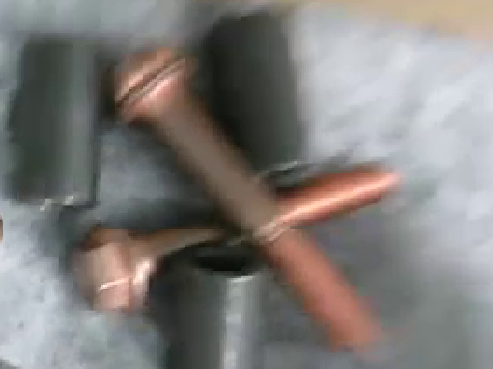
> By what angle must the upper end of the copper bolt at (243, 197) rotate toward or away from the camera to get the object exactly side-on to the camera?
turn it 4° toward the camera
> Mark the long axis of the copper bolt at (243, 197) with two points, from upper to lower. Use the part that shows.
(128, 61) and (368, 345)
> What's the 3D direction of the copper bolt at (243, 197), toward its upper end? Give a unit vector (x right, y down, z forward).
x=-0.62, y=-0.78, z=0.08
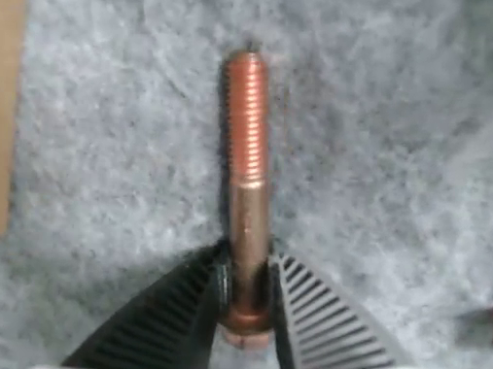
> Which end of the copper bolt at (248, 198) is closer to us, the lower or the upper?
the upper end
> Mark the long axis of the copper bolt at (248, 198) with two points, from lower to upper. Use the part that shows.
(250, 347) and (246, 51)
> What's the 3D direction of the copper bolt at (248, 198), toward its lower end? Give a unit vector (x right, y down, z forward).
x=0.01, y=0.93, z=0.38
